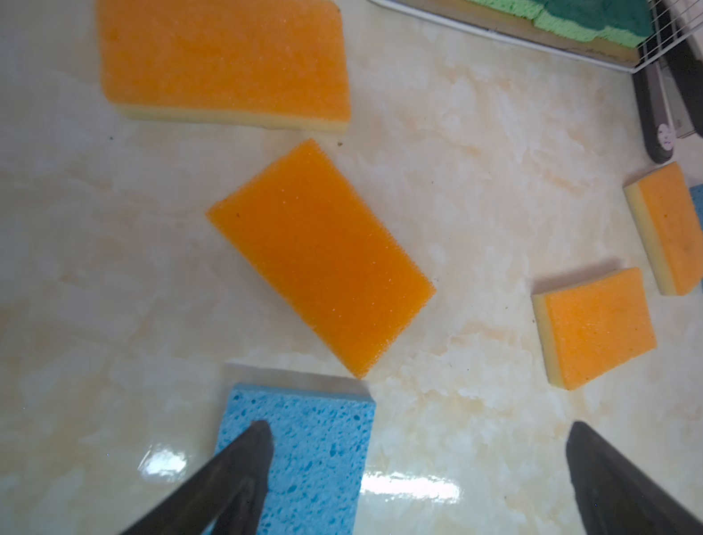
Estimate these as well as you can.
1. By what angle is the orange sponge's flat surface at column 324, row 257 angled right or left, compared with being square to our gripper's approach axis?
28 degrees right
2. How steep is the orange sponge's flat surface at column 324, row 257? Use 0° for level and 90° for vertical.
2 degrees
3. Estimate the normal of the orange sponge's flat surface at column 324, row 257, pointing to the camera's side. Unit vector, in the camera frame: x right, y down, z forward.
[0.21, -0.11, -0.97]
